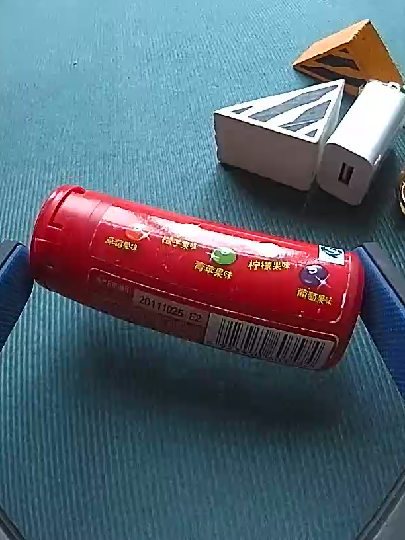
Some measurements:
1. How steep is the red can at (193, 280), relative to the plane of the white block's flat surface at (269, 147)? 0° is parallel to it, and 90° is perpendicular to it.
12 degrees
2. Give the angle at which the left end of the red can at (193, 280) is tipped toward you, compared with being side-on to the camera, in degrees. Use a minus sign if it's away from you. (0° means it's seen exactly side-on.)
-9
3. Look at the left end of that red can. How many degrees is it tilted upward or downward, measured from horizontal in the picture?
Up by 14 degrees
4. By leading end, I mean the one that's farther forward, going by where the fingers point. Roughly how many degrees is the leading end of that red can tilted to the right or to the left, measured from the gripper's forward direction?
Left by 74 degrees
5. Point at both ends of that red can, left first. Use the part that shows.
(32, 231) and (358, 313)
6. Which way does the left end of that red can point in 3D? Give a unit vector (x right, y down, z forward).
[-0.96, -0.24, 0.12]
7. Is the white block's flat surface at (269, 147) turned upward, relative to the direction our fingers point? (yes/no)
No
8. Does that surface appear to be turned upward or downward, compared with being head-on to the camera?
Down
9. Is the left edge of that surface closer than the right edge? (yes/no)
No
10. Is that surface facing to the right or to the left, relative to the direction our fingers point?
Left
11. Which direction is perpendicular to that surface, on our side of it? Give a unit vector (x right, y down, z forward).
[-0.47, 0.81, -0.35]
